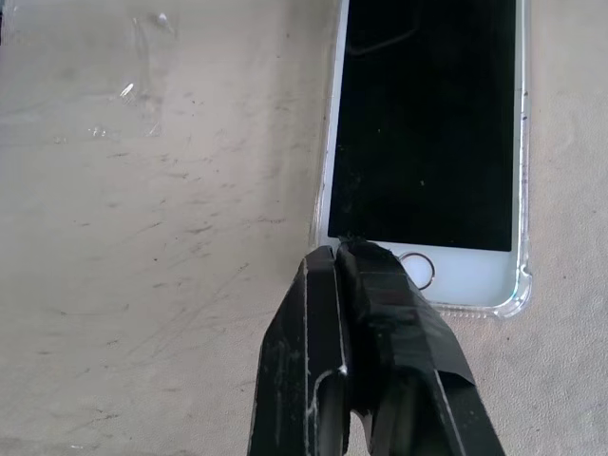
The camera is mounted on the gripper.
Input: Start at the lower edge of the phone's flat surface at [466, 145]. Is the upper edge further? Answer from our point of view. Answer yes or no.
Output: yes
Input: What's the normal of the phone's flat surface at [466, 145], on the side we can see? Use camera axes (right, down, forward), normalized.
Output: x=-0.07, y=-0.14, z=-0.99
